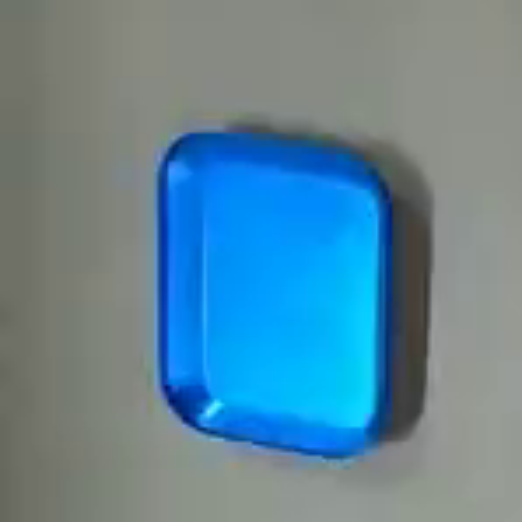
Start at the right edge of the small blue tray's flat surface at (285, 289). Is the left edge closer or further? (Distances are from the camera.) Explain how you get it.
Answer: Normal (right, down, forward): (-0.65, 0.01, -0.76)
Result: further
